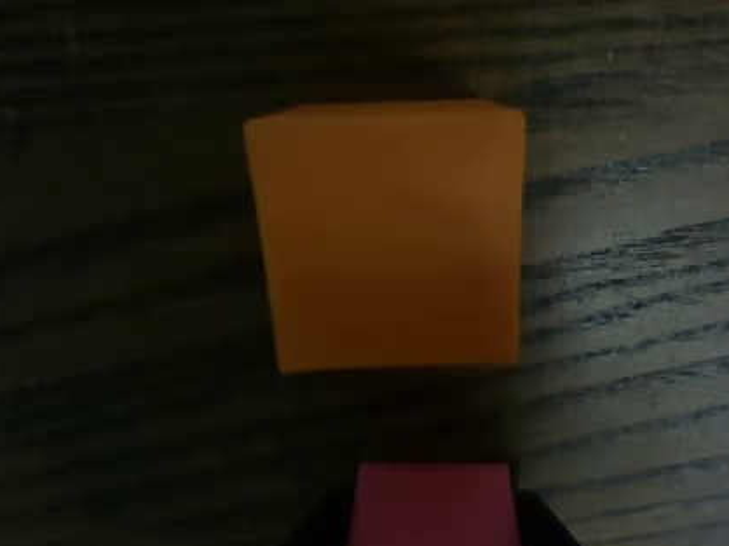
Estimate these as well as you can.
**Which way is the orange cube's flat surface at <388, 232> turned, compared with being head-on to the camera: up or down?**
down

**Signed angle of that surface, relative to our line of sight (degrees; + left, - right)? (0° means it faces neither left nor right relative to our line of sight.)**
1

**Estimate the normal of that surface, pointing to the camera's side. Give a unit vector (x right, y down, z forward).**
x=-0.06, y=0.32, z=-0.94

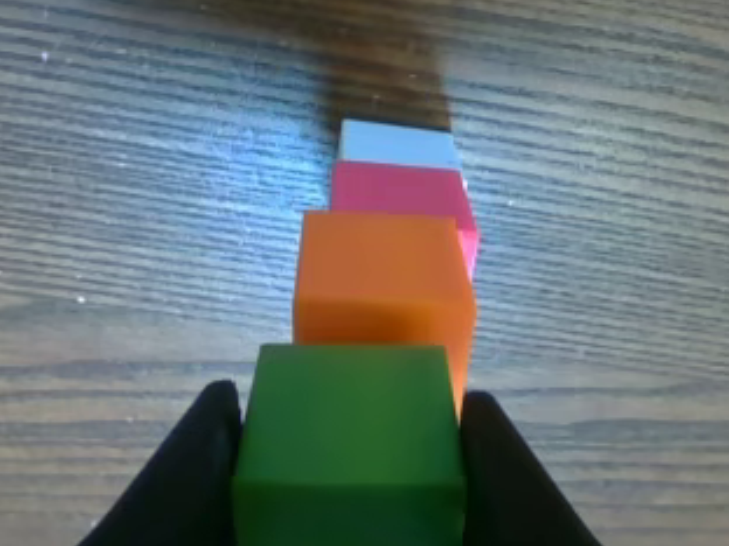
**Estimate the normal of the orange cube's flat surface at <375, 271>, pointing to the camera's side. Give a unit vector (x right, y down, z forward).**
x=0.08, y=-0.81, z=-0.58

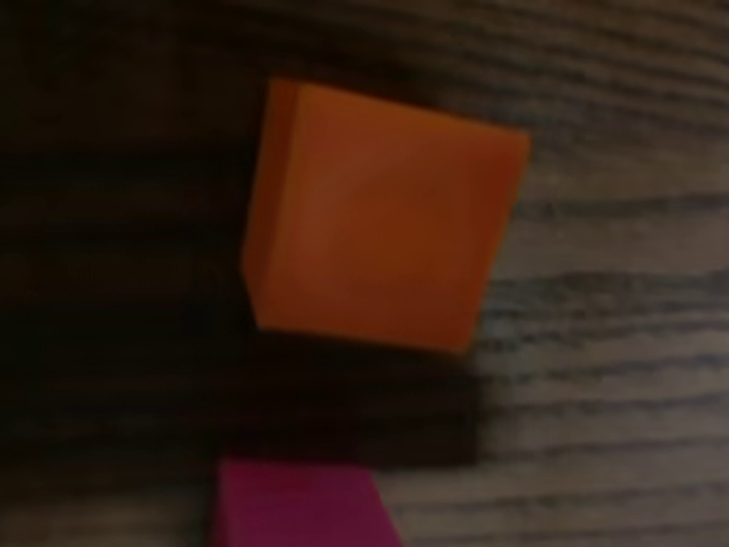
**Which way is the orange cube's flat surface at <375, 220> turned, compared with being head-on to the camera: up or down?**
down

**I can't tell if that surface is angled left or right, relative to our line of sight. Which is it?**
right

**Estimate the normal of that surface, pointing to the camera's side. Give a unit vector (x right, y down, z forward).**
x=0.25, y=0.28, z=-0.93

